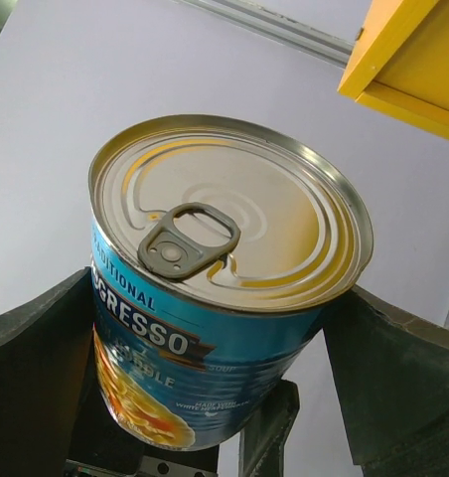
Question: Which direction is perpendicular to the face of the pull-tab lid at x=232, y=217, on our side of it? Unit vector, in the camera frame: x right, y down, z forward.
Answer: x=0.20, y=-0.65, z=-0.73

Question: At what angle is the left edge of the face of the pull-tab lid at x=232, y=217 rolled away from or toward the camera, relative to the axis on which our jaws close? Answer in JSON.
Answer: {"direction": "toward", "degrees": 10}

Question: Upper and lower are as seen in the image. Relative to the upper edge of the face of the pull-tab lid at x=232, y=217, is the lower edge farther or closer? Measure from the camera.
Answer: Closer

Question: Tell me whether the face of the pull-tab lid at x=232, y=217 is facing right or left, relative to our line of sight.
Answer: Right

